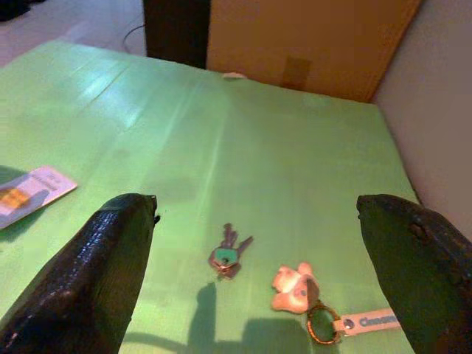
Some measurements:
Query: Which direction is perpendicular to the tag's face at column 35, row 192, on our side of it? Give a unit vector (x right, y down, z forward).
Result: x=0.20, y=-0.73, z=-0.65
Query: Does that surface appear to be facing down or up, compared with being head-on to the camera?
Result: Up.
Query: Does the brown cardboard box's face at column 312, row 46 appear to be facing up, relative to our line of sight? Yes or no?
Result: No.
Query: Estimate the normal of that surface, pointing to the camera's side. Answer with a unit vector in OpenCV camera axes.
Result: x=-0.09, y=0.68, z=-0.73
